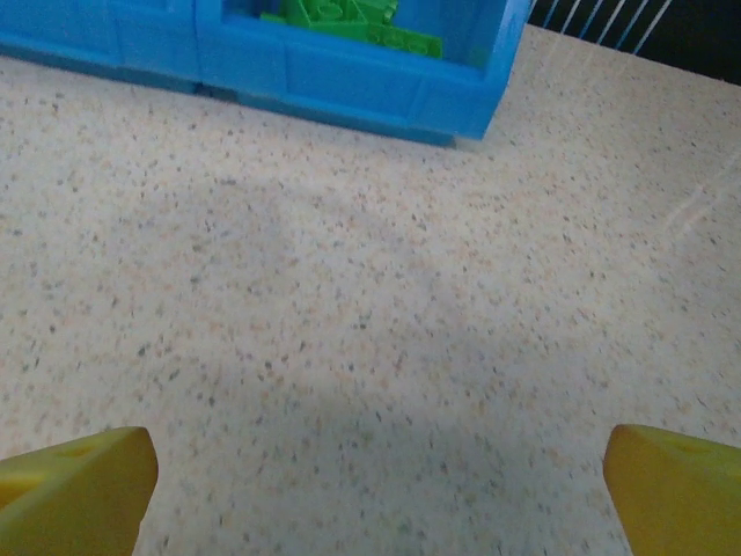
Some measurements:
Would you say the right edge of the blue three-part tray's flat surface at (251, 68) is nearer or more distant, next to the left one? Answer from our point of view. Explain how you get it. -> Normal (right, down, forward): [-0.14, 0.84, -0.52]
Result: nearer
